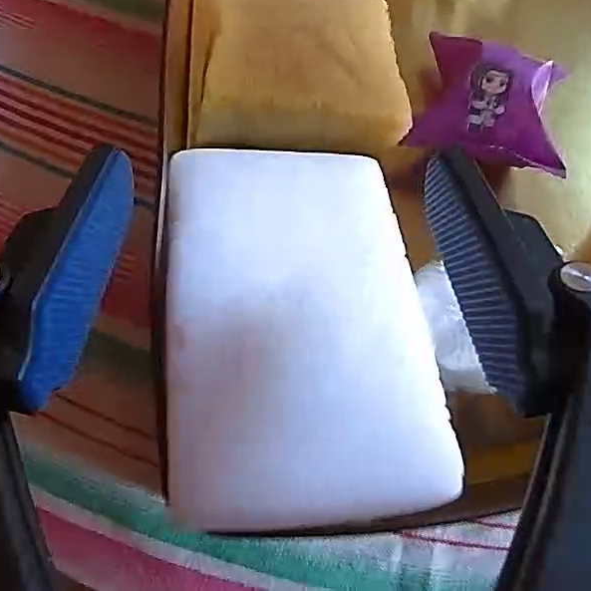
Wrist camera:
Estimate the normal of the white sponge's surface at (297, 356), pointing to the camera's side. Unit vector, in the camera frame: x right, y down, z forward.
(0.15, -0.44, -0.89)

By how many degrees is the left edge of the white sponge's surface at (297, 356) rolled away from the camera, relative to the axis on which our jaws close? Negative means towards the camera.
-7

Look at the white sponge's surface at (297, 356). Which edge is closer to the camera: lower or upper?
the lower edge

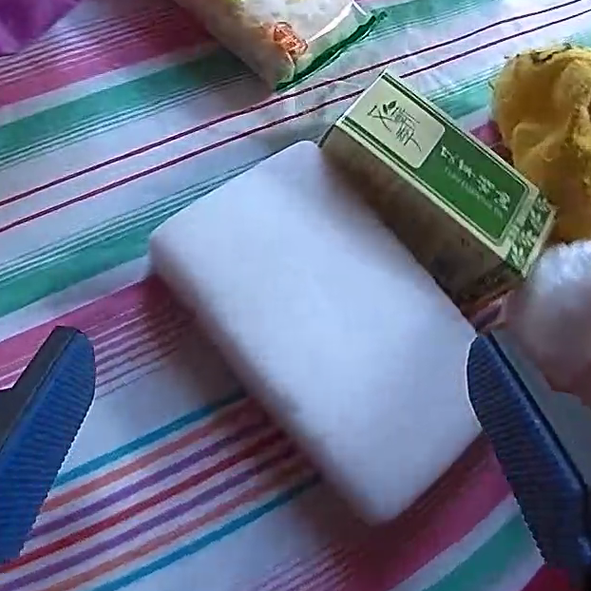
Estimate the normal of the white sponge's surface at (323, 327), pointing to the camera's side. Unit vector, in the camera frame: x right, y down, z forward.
(0.24, -0.29, -0.93)

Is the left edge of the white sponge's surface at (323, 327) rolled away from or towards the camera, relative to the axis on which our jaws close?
towards the camera

